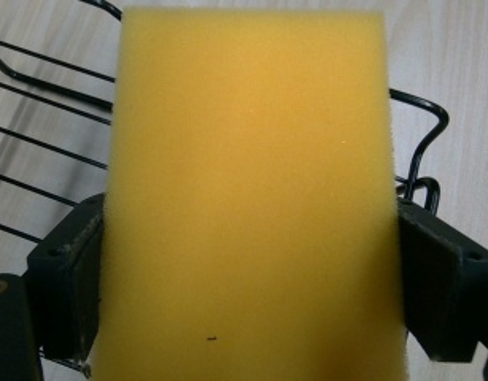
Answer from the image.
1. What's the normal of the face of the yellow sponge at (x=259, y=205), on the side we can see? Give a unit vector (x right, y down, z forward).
x=0.11, y=-0.13, z=-0.99
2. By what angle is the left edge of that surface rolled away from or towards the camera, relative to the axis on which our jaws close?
1° towards.
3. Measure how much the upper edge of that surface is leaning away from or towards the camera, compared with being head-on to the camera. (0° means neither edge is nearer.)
5° away.
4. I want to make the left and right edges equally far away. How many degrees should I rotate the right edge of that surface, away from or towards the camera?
Turn it 9° towards the camera.
